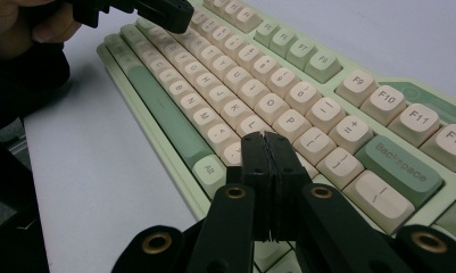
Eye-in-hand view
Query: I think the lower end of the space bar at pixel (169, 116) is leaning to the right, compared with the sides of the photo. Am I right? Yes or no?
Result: Yes.
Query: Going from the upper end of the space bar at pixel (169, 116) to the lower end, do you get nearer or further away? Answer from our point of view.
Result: Nearer.
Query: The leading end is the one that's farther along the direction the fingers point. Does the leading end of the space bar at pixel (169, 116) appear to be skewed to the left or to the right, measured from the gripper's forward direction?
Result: Left.
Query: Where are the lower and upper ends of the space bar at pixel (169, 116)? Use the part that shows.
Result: (201, 161) and (133, 67)
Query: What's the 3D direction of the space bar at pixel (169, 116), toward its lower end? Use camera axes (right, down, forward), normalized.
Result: x=0.55, y=0.62, z=-0.56
